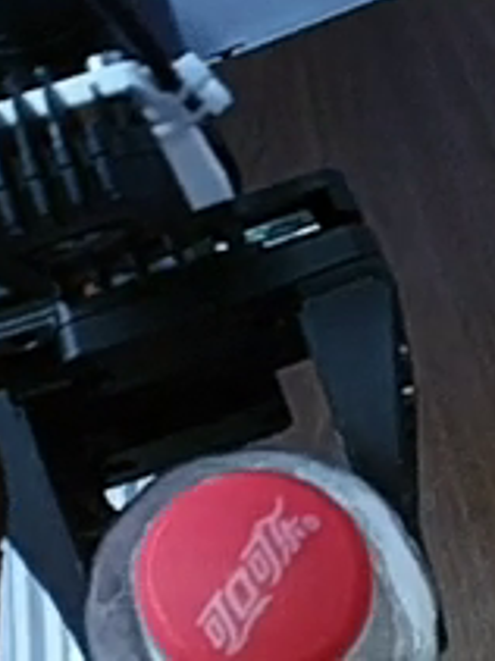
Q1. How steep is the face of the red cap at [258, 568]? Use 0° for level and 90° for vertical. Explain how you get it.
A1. Normal (right, down, forward): (-0.10, -0.42, -0.90)
Up: (-0.37, -0.51, -0.78)
Result: 17 degrees

